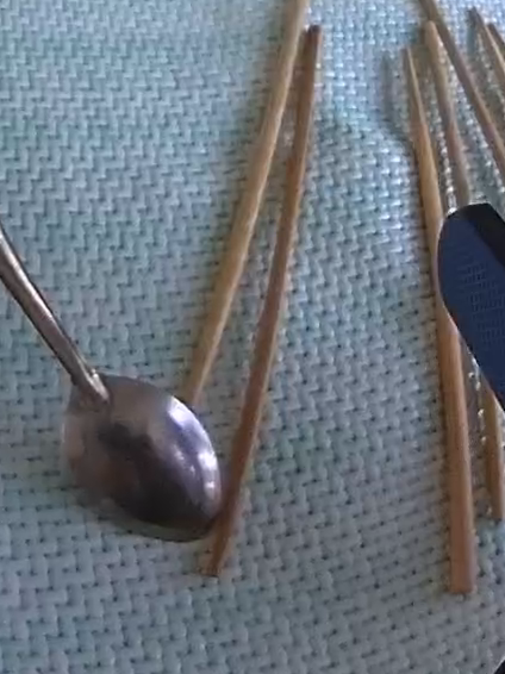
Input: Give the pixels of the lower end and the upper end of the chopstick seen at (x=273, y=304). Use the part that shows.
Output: (x=212, y=576) and (x=315, y=24)
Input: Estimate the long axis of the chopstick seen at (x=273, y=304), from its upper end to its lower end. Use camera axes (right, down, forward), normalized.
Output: x=-0.16, y=0.88, z=-0.45
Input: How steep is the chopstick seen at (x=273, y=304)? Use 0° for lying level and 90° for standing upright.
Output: 1 degree
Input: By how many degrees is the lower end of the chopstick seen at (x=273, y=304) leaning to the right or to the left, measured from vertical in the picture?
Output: 11 degrees left
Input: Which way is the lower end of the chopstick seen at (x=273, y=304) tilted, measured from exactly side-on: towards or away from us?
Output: towards
